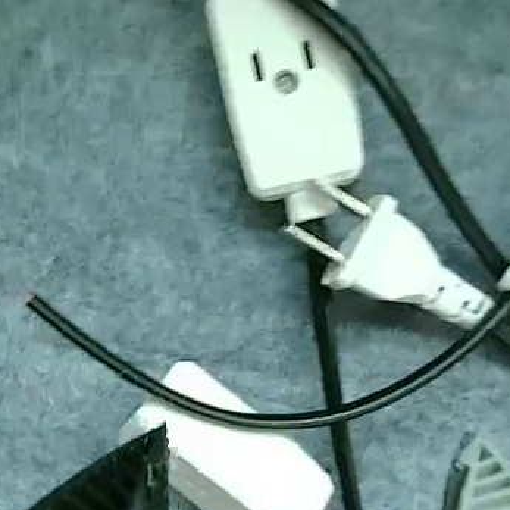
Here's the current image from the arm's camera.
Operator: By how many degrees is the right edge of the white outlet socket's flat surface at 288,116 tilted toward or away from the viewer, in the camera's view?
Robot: away by 2°
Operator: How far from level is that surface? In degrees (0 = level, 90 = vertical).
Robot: 6°
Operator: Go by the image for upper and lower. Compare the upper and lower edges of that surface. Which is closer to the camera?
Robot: lower
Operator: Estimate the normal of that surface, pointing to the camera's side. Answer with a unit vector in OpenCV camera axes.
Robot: x=0.00, y=-0.14, z=-0.99
